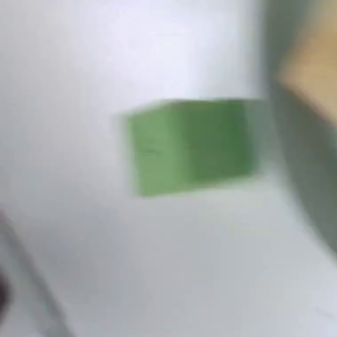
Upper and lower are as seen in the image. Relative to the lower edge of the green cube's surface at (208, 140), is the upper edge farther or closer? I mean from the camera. Farther.
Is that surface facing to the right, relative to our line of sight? Yep.
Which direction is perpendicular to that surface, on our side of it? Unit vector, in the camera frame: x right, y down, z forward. (0.54, -0.21, -0.82)
